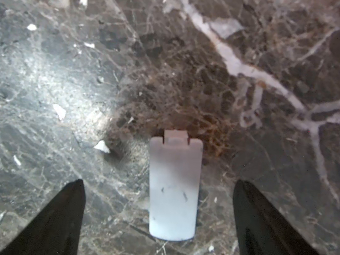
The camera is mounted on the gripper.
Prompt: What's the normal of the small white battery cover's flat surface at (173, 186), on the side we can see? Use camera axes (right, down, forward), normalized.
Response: x=-0.02, y=0.57, z=-0.82

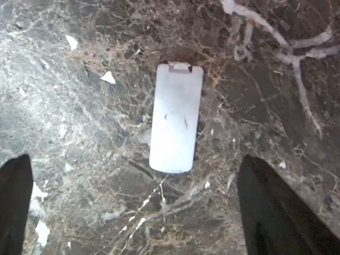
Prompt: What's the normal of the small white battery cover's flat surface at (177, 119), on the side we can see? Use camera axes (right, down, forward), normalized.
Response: x=0.14, y=0.53, z=-0.84

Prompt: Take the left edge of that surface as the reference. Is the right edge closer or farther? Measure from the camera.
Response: farther

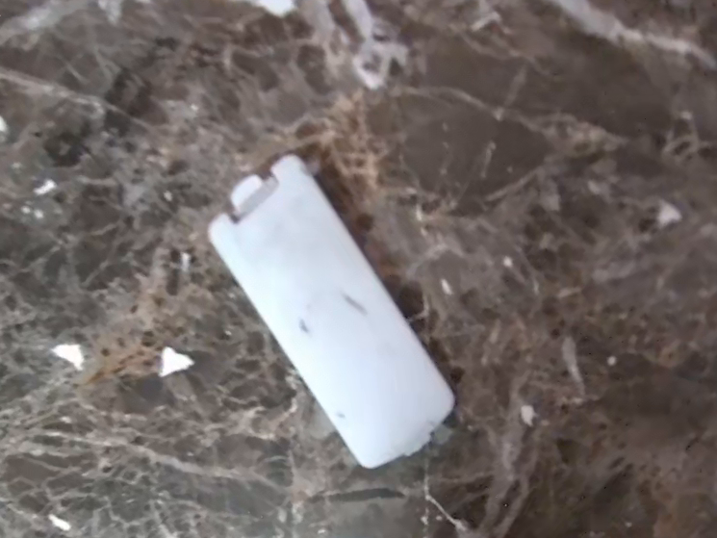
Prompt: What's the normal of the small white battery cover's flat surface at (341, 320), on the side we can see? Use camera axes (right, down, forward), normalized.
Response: x=-0.18, y=-0.07, z=-0.98

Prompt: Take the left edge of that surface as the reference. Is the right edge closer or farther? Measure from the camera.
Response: closer

